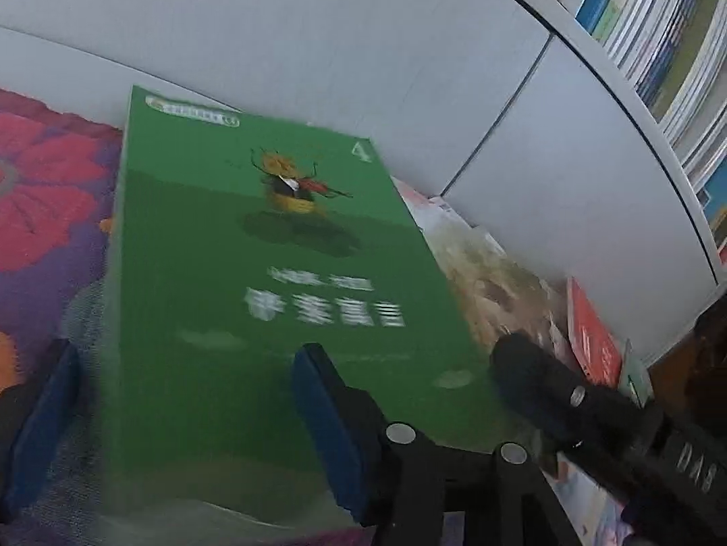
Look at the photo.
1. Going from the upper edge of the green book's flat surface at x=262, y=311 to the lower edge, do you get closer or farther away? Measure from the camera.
Closer.
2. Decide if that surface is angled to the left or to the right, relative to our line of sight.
Right.
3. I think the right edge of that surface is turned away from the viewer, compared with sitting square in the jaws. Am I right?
Yes.
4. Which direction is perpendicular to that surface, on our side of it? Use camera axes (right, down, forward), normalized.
[0.50, -0.62, -0.60]
